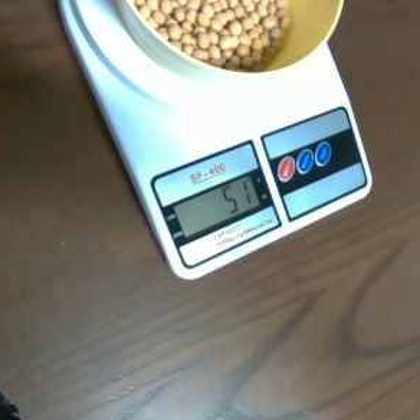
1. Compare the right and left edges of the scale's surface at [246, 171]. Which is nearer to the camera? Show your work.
Normal (right, down, forward): x=0.35, y=-0.04, z=-0.93
Result: left
